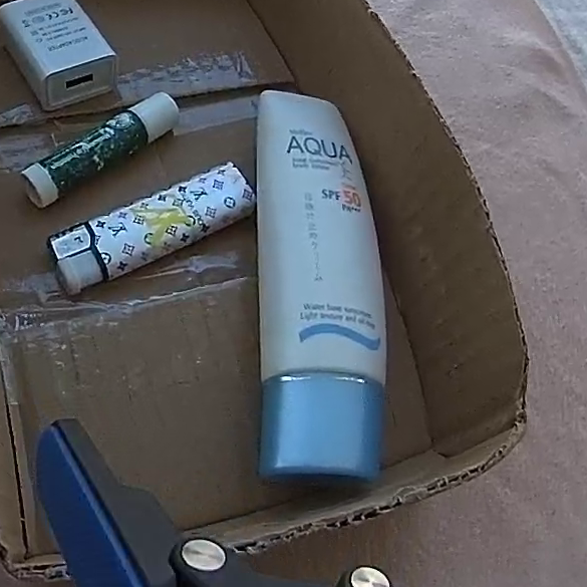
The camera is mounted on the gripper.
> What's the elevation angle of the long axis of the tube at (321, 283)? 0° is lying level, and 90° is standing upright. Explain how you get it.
Ends: upper (296, 86); lower (315, 481)
Axis, lower to upper (right, down, forward): [-0.03, -0.91, 0.42]
Up: [0.33, -0.39, -0.86]
Result: 1 degree.
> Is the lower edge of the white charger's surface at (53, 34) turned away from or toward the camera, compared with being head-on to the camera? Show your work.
Normal (right, down, forward): [0.36, -0.37, -0.85]
Result: Toward the camera.
